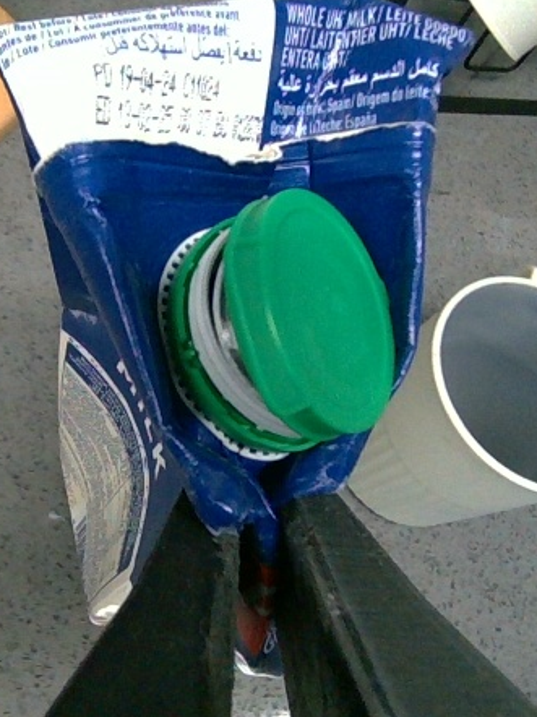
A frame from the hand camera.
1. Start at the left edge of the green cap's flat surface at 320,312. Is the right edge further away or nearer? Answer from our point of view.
Further away
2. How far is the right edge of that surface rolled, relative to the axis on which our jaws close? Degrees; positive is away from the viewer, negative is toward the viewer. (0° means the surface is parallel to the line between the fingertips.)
37
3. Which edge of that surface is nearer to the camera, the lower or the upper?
Lower
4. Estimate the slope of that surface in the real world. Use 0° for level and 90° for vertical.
28 degrees
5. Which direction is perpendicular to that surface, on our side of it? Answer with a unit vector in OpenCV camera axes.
[0.72, -0.22, -0.66]
